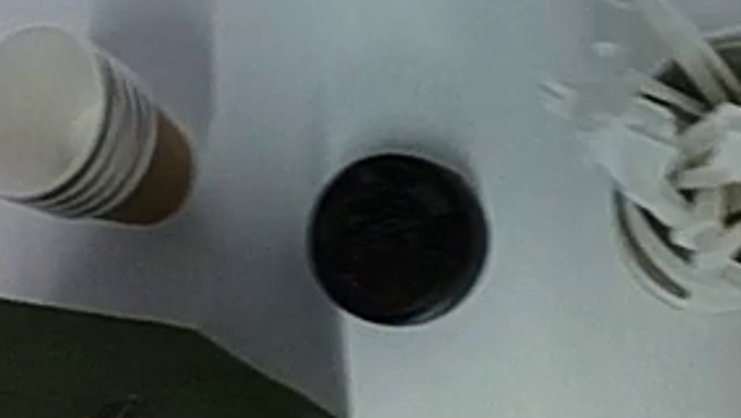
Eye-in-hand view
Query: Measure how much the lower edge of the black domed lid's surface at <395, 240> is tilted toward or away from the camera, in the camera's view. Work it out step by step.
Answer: Normal (right, down, forward): [-0.29, -0.08, -0.96]
Result: Toward the camera by 3°
